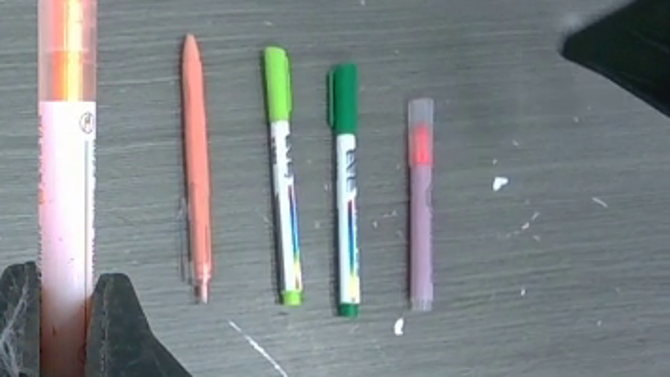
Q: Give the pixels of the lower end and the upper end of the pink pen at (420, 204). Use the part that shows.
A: (421, 310) and (420, 98)
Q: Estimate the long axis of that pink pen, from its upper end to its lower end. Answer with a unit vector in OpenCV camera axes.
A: [-0.01, 0.98, -0.21]
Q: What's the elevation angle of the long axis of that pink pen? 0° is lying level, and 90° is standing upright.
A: 1°
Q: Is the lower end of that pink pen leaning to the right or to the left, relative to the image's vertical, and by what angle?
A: 0°
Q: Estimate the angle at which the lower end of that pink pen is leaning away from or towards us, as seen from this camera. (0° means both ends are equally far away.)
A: 11° towards us
